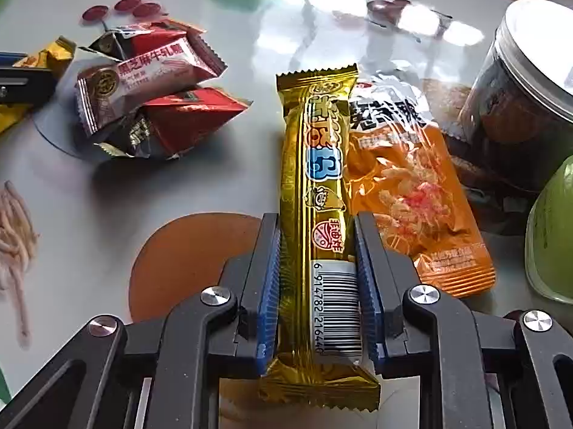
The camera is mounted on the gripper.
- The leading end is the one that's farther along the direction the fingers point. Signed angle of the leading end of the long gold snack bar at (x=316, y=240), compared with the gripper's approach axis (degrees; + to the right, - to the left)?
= -1
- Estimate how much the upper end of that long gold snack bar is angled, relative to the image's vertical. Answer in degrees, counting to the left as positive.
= 1
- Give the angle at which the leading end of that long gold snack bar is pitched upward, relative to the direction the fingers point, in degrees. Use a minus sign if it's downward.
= 36
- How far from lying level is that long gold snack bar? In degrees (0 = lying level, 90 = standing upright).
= 1°
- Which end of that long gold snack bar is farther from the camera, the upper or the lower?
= Upper
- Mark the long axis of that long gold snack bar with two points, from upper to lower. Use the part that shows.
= (x=313, y=65) and (x=319, y=412)
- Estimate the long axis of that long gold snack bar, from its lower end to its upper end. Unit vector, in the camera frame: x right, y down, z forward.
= (0.03, -0.90, 0.43)
